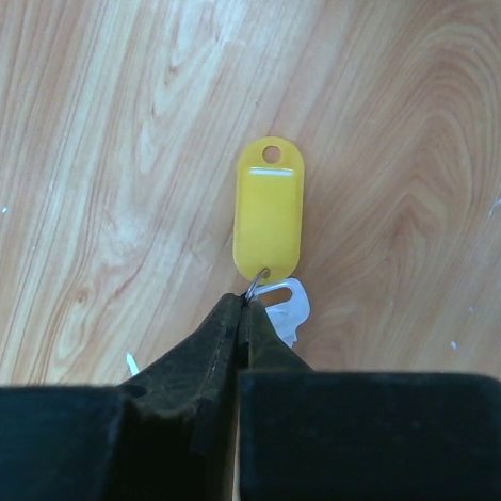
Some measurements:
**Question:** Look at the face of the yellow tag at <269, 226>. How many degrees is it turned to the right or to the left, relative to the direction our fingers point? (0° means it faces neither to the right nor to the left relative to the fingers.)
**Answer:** Left by 2 deg.

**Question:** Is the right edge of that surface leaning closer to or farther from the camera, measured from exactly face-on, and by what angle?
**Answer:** Closer by 1 deg.

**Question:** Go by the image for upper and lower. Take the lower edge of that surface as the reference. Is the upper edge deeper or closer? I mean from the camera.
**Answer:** Closer.

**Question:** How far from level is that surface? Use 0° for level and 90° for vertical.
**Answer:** 1 deg.

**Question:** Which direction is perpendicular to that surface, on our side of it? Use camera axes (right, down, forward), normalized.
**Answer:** (-0.05, 0.22, -0.97)

